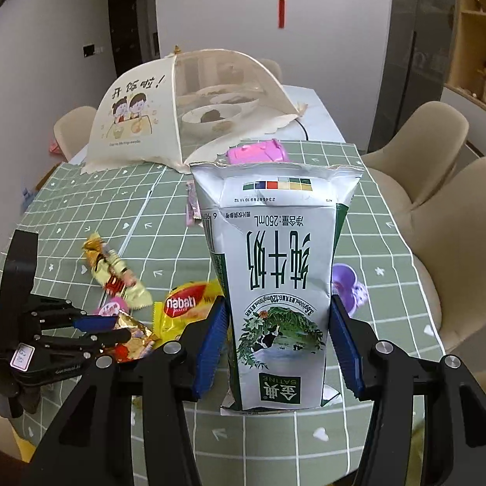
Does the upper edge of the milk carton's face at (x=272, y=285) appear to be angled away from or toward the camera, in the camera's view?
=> toward the camera
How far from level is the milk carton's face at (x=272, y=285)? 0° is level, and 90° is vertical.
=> 51 degrees
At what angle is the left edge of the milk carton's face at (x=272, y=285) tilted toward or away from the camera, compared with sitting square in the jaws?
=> 3 degrees toward the camera
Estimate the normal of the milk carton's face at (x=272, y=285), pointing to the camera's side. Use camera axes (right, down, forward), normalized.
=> (-0.09, 0.18, -0.98)
